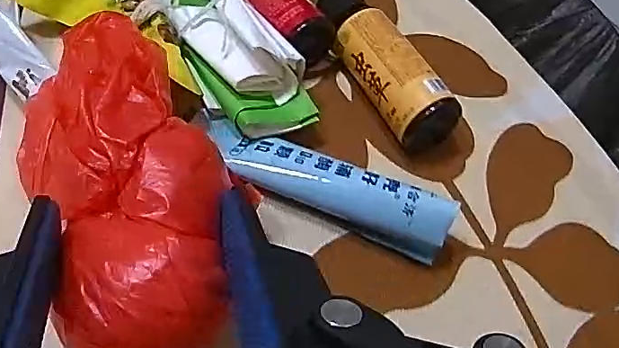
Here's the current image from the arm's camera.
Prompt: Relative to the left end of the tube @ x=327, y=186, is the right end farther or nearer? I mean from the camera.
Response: Nearer

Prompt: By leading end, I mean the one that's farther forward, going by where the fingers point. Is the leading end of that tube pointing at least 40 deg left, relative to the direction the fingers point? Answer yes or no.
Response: Yes

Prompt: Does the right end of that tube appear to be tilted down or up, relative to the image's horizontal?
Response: Down

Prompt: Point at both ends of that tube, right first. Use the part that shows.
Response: x=449, y=232 and x=205, y=137

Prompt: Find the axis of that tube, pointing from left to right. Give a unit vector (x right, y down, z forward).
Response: x=0.92, y=0.36, z=-0.18

